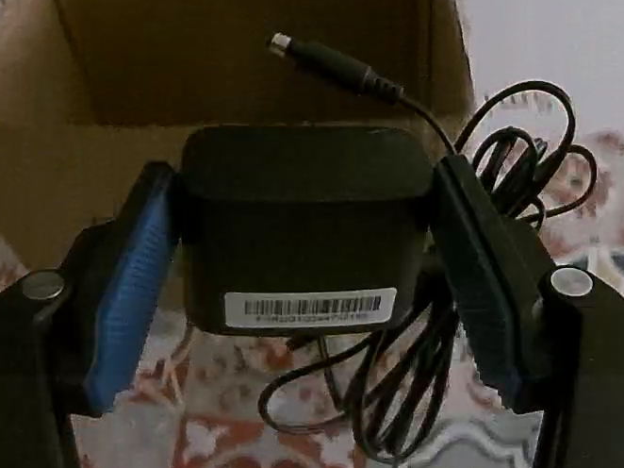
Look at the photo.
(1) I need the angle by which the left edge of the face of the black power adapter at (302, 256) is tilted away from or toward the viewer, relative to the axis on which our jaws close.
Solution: Toward by 2 deg.
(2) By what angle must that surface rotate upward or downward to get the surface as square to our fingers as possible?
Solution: Turn it down by 5 deg.
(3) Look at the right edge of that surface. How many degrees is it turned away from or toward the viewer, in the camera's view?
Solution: Away by 2 deg.
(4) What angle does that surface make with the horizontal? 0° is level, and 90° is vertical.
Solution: 67 deg.
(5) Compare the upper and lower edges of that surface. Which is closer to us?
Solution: Upper.
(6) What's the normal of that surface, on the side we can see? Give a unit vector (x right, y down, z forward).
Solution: x=0.05, y=0.52, z=-0.86
